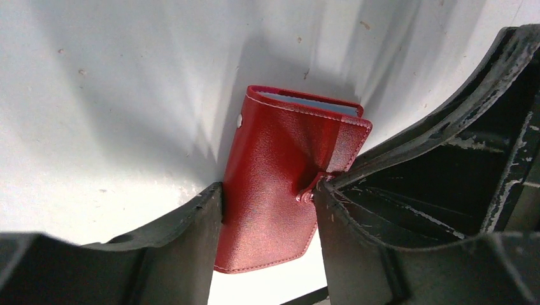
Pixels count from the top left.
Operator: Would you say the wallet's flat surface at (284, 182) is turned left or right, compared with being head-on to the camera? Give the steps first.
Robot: Normal (right, down, forward): (0.32, 0.50, -0.80)
Result: Right
